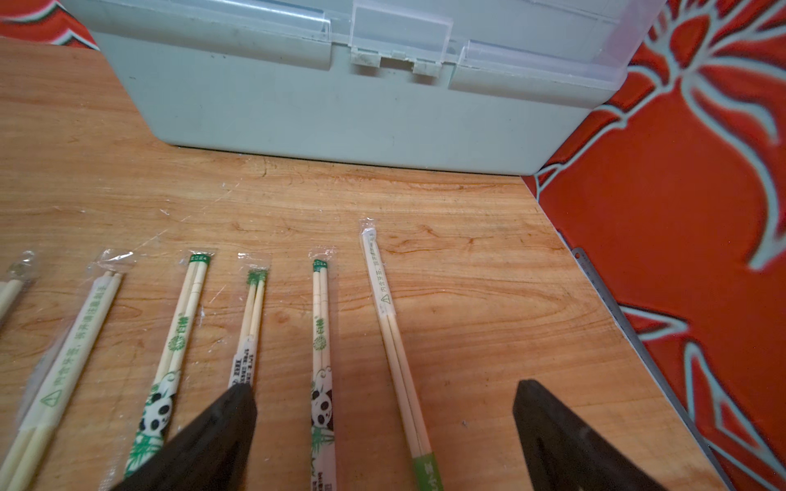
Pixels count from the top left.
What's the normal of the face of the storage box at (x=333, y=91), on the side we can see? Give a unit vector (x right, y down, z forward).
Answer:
x=0.09, y=0.87, z=-0.48
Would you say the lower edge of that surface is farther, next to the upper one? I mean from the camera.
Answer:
Yes.
